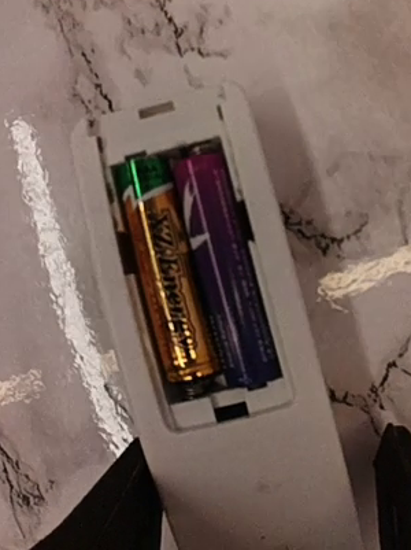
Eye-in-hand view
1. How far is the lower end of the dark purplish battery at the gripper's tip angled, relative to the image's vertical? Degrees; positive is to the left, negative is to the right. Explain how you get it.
Ends: lower (256, 388); upper (198, 152)
Result: -14
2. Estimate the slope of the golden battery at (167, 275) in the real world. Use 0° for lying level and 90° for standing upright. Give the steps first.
Ends: upper (141, 156); lower (196, 394)
Axis, lower to upper (right, down, forward): x=-0.23, y=-0.97, z=0.06
Up: x=-0.15, y=0.00, z=-0.99
Result: 1 deg
